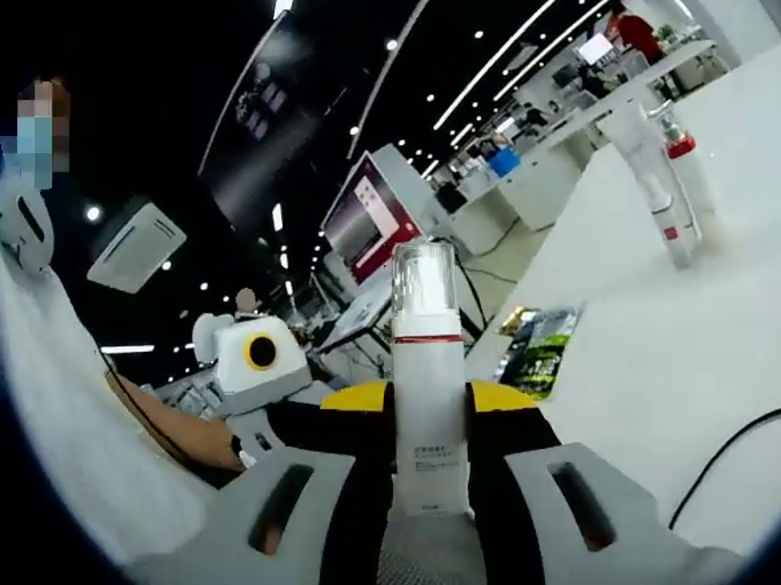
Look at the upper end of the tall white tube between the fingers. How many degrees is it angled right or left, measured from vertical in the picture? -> left by 2 deg
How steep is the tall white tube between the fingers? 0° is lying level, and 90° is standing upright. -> 43 deg
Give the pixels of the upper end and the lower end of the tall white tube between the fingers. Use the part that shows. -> (424, 243) and (435, 515)
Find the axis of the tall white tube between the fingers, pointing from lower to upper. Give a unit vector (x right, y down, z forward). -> (0.00, -0.97, 0.25)
